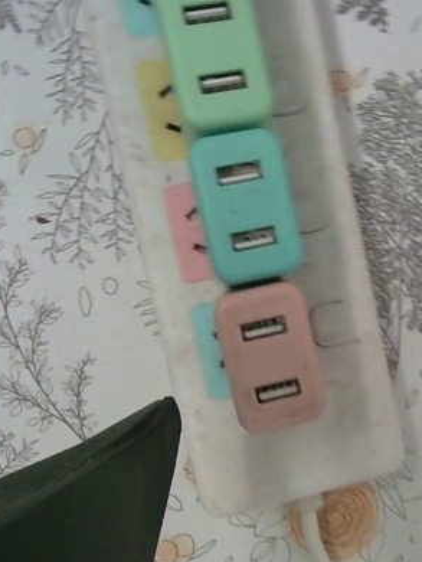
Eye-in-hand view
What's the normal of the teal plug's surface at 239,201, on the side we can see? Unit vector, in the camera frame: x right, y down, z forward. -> x=-0.02, y=-0.01, z=-1.00
